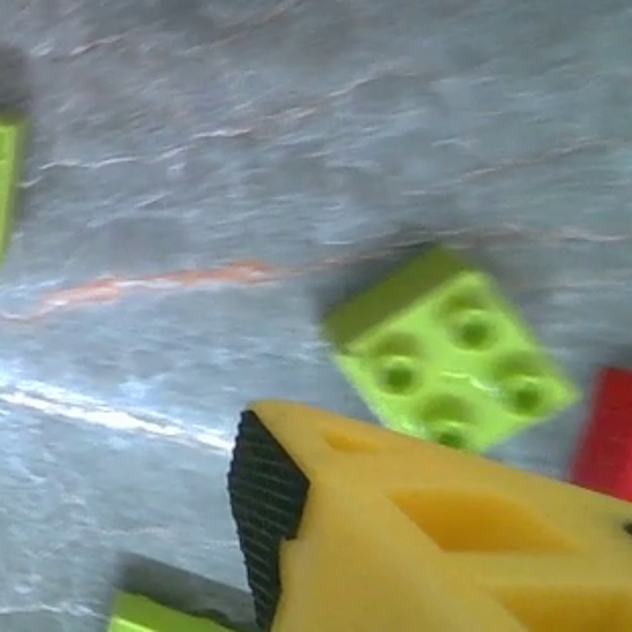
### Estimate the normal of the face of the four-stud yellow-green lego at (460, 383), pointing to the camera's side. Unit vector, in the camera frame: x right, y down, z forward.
(0.13, 0.33, -0.93)

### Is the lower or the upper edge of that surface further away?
Lower.

